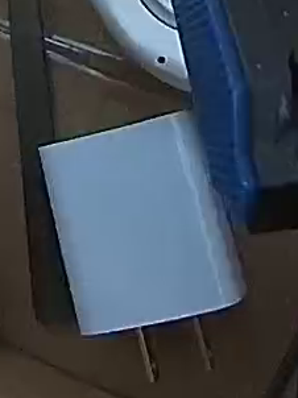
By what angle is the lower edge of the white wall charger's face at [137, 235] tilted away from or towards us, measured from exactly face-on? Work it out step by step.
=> Normal (right, down, forward): x=-0.18, y=0.06, z=-0.98
Result: 6° away
